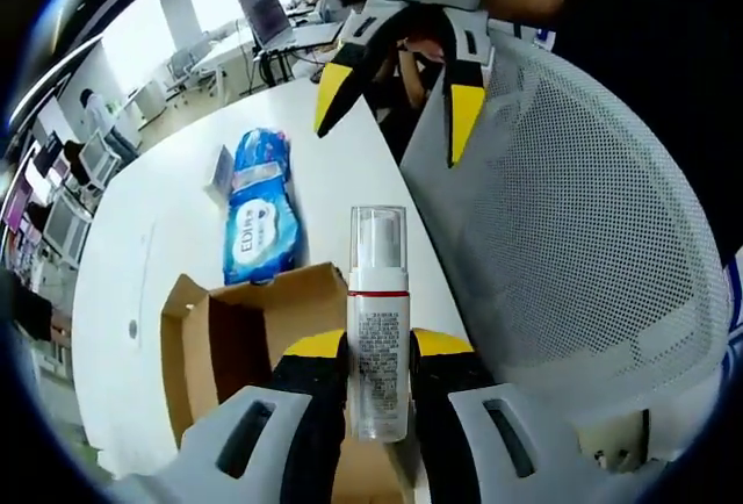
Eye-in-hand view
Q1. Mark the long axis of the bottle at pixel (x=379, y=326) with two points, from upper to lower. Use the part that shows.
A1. (x=378, y=207) and (x=380, y=442)

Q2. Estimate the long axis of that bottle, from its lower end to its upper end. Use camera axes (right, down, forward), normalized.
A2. (0.00, -0.98, 0.21)

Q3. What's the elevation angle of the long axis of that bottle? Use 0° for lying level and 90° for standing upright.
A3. 13°

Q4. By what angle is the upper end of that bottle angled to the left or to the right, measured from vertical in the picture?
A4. 0°

